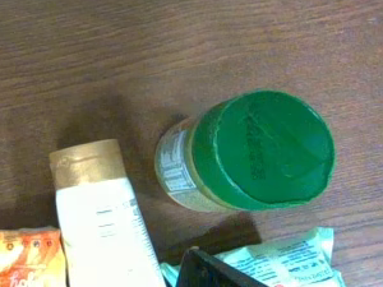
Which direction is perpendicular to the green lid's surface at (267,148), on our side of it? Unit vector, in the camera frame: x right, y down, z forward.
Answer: (0.44, -0.18, -0.88)
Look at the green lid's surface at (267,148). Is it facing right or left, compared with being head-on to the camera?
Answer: right
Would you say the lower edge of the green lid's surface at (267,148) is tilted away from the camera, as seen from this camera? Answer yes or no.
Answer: no
